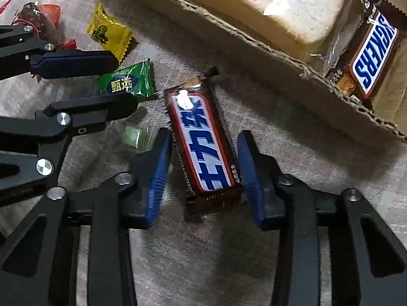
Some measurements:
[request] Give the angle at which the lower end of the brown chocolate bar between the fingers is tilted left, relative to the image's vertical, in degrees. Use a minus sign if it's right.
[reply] -17
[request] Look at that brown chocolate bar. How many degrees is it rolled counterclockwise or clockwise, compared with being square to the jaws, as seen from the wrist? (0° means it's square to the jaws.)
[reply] 19 deg counterclockwise
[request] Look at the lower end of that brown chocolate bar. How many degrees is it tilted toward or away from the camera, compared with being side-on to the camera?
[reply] 0 deg
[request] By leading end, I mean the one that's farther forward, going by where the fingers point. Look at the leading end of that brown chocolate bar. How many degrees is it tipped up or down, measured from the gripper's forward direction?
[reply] 59 deg up
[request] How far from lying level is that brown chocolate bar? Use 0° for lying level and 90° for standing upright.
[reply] 1 deg
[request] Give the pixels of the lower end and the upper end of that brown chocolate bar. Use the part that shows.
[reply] <222, 208> and <183, 80>
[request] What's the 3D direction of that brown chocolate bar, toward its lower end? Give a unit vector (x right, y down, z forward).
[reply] (0.29, 0.96, 0.04)
